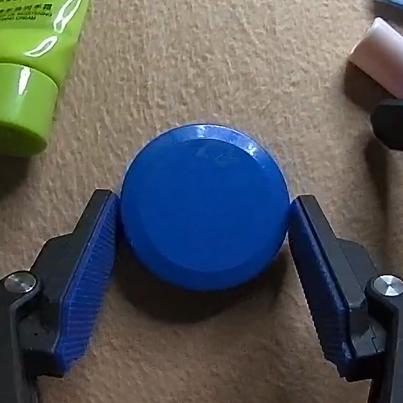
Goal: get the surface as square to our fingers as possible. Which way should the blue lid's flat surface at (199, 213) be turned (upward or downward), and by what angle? turn it downward by 37 degrees
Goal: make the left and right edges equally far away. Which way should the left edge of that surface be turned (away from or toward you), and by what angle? turn it away from me by 3 degrees
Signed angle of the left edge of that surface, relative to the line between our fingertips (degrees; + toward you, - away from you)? 3
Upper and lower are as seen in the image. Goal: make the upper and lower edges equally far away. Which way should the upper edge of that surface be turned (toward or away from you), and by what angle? turn it toward me by 5 degrees
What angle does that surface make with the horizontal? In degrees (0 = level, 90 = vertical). 5 degrees
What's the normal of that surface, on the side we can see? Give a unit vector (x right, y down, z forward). x=0.06, y=-0.11, z=-0.99
